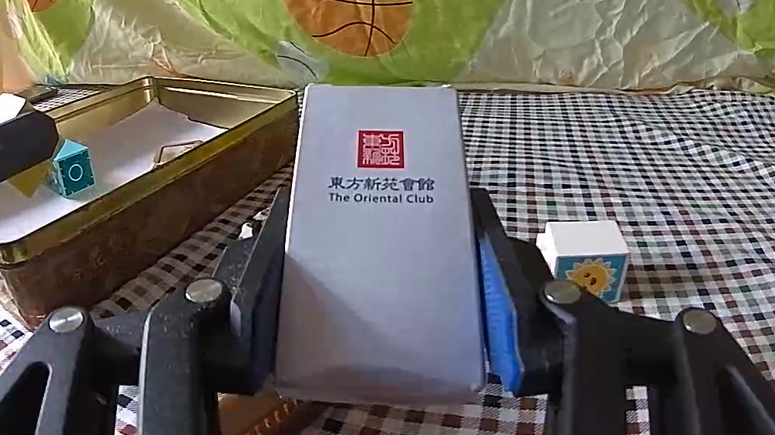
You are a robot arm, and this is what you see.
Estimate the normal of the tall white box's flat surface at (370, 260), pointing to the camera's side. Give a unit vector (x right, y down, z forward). [0.01, -0.41, -0.91]
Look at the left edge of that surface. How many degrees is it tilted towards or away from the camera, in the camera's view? away from the camera by 1 degree
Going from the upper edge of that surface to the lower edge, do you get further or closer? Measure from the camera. closer
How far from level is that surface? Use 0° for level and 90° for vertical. 34 degrees
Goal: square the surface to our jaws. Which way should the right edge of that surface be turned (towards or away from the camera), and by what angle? turn it away from the camera by 1 degree
